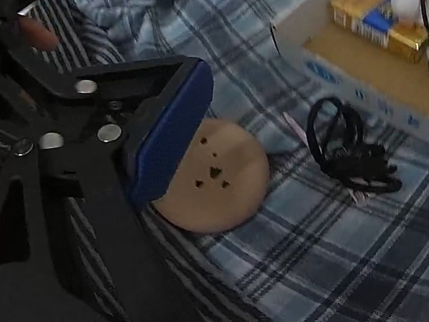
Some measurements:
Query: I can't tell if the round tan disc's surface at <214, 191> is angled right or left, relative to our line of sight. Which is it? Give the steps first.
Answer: Normal (right, down, forward): (-0.31, -0.45, -0.84)
Result: left
